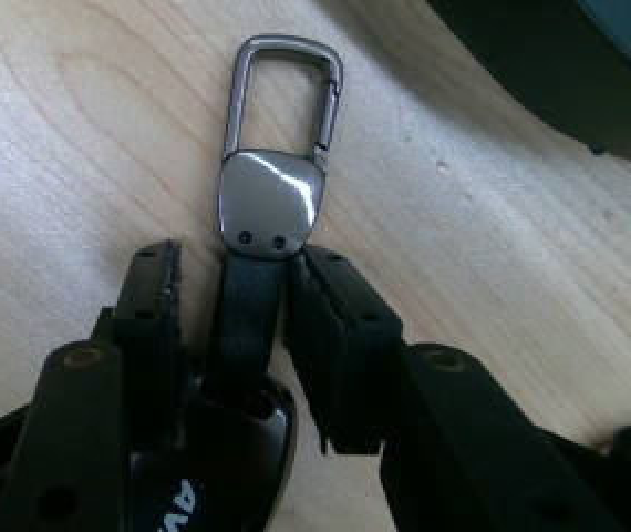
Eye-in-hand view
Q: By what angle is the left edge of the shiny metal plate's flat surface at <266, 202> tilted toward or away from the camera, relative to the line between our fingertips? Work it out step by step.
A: Normal (right, down, forward): (0.22, 0.21, -0.95)
Line between the fingertips: (0.97, 0.01, 0.25)
Result: away from the camera by 1 degree
